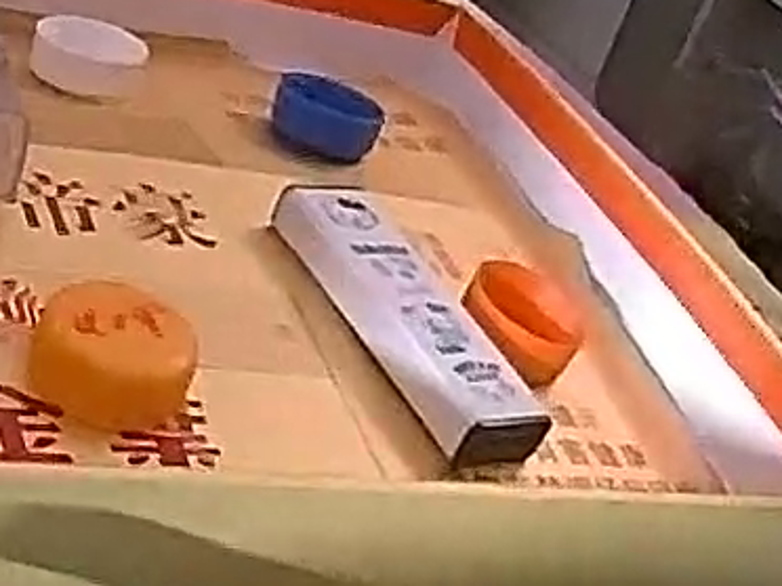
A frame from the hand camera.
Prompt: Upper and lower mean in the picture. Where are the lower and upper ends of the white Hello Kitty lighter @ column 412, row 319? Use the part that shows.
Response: column 519, row 467 and column 300, row 176

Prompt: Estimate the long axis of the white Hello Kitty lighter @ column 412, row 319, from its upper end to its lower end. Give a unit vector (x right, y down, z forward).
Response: x=0.50, y=0.65, z=-0.57

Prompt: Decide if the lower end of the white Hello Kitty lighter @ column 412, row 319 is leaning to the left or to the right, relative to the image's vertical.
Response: right

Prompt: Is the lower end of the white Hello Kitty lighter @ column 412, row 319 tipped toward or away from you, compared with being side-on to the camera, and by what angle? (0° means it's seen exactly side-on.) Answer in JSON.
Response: {"direction": "toward", "degrees": 34}

